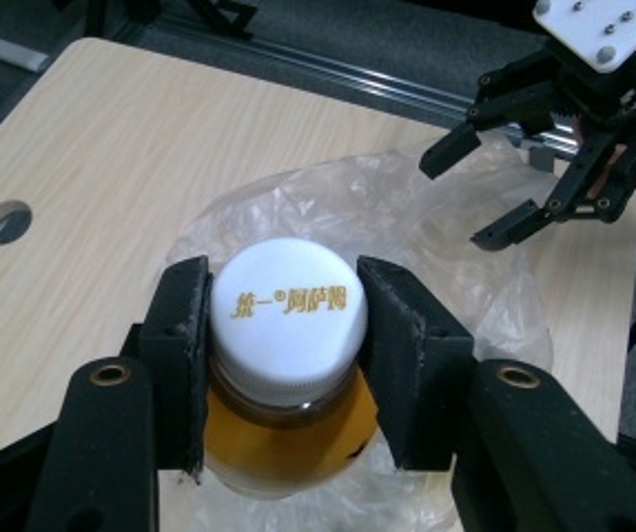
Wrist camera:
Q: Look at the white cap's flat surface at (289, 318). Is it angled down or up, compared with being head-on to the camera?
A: up
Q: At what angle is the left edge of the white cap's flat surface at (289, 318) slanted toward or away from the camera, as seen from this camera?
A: toward the camera by 6 degrees
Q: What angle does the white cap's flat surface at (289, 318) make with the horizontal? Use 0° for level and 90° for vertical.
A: 7 degrees
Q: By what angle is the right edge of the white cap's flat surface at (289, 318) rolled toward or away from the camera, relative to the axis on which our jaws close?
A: 0 degrees
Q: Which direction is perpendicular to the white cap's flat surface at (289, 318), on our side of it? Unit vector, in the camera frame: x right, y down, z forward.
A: x=0.14, y=-0.53, z=-0.83
